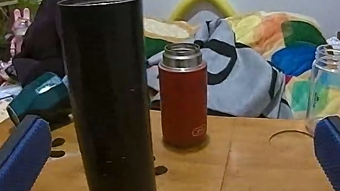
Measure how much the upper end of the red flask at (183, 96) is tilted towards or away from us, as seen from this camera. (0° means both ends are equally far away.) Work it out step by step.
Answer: Ends: upper (181, 42); lower (186, 149)
Axis, lower to upper (right, down, forward): [-0.06, -0.93, -0.37]
Result: towards us by 22°
